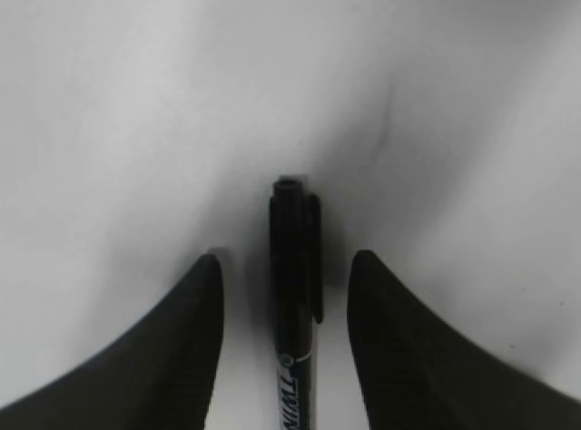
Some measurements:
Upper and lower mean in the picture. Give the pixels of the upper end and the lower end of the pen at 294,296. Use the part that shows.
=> 295,179 and 293,429
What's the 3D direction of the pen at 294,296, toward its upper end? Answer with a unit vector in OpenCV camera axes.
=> x=0.00, y=-0.94, z=-0.35
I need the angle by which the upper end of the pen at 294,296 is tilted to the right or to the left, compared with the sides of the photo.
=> 0°
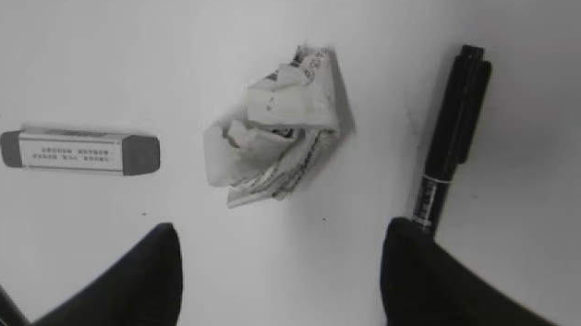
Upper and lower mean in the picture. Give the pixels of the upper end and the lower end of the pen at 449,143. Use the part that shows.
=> 479,48 and 421,232
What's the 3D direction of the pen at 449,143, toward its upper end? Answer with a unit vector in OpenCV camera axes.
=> x=0.20, y=-0.94, z=-0.28
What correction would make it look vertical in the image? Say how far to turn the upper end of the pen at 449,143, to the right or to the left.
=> turn it 18° to the left
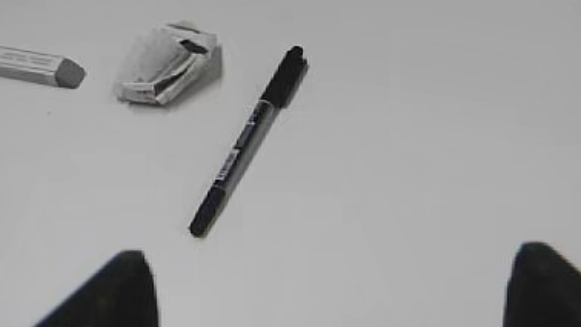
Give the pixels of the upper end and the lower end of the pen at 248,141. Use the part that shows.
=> 302,48 and 193,234
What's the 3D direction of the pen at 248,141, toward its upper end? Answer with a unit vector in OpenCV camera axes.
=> x=0.40, y=-0.76, z=0.52
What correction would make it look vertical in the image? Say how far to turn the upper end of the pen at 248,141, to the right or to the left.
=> turn it 30° to the left
